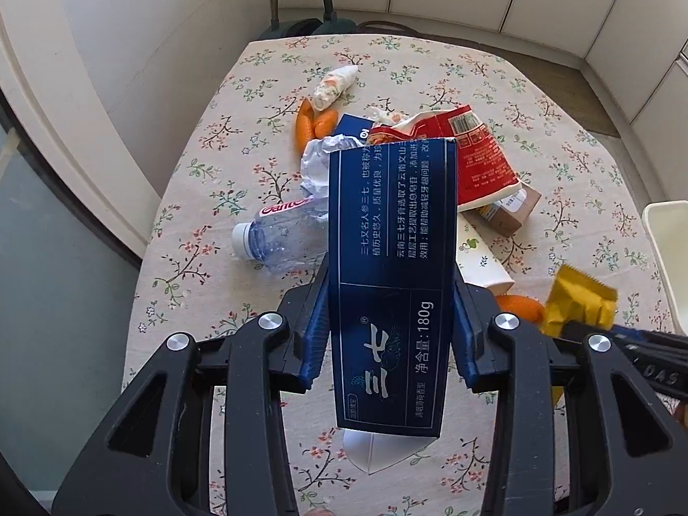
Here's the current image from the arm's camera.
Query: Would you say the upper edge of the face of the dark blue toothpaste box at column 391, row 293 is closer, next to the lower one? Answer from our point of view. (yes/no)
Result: yes
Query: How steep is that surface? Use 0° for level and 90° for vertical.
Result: 36 degrees
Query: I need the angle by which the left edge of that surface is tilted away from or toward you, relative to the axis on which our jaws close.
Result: 12 degrees away
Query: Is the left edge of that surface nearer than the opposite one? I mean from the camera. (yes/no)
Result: no
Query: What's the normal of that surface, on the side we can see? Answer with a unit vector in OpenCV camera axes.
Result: [-0.34, 0.14, -0.93]
